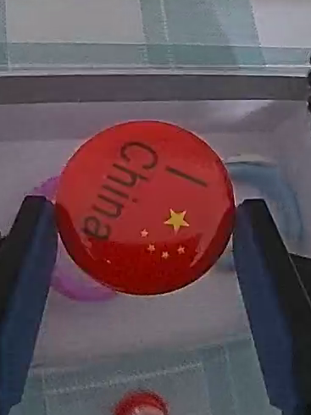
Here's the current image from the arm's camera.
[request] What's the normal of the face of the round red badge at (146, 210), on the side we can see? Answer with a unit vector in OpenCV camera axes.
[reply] (-0.03, -0.17, -0.99)
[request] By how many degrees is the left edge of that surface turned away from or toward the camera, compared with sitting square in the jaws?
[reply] 4 deg away
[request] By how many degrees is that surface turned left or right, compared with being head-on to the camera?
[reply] 3 deg left
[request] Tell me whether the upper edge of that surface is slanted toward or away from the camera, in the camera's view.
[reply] away
